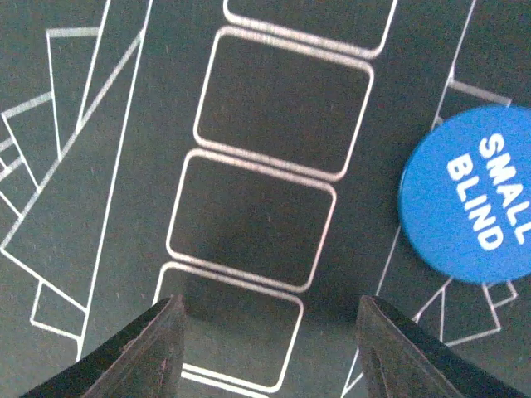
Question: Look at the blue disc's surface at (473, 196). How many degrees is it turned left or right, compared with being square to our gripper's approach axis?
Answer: 4 deg left

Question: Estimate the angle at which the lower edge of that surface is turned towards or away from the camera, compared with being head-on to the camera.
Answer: 7 deg away from the camera

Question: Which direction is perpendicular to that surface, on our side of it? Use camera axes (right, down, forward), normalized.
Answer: x=-0.08, y=0.11, z=-0.99

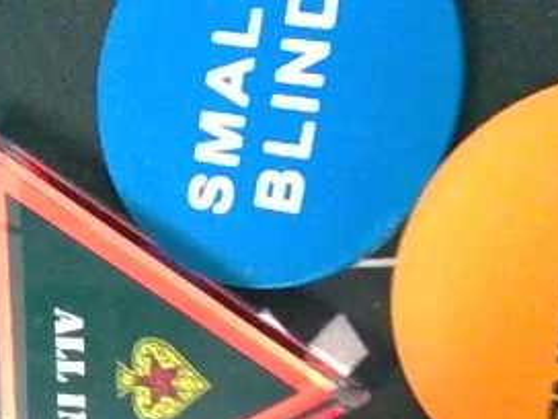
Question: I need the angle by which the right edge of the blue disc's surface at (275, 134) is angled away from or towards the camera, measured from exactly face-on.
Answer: 17 deg towards the camera

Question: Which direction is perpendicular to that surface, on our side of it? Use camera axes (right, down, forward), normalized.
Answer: x=-0.29, y=-0.05, z=-0.96

